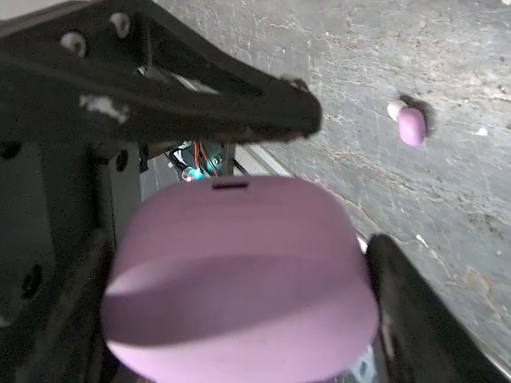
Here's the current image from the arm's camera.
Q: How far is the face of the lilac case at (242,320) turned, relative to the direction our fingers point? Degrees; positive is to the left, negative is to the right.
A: 5
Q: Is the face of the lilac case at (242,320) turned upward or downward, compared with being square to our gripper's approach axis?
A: Up
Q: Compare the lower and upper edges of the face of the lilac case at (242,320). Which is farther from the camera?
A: Lower
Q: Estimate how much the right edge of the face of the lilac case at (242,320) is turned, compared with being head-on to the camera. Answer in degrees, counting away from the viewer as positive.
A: -6
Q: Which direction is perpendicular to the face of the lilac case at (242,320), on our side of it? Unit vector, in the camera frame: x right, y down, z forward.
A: x=-0.04, y=0.56, z=-0.83
